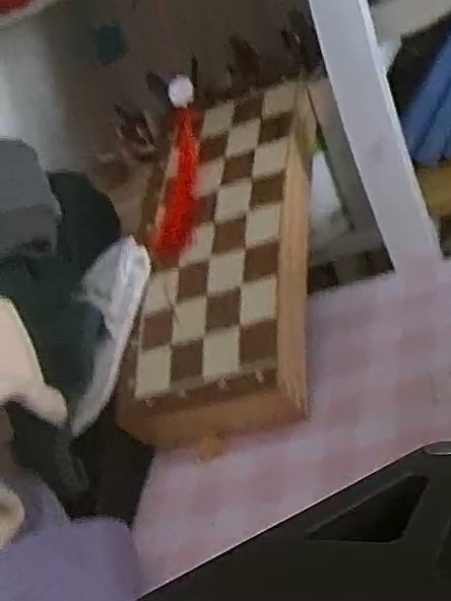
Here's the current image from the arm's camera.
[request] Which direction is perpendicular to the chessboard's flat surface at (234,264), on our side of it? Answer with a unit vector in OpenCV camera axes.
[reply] [-0.51, -0.49, -0.71]
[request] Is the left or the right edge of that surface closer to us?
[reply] right
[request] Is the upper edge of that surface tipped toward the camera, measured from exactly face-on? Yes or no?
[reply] no
